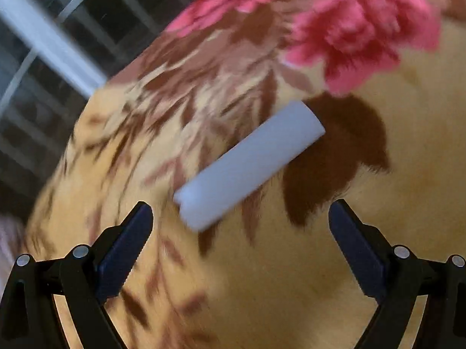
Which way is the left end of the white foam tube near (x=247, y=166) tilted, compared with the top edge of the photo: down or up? Down
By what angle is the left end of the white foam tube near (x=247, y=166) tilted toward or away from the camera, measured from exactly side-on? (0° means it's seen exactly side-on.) Away by 1 degree
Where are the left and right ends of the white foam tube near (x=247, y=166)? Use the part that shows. (x=181, y=218) and (x=312, y=112)
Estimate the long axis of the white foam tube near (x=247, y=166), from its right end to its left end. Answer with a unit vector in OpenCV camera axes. [-0.77, 0.63, 0.09]
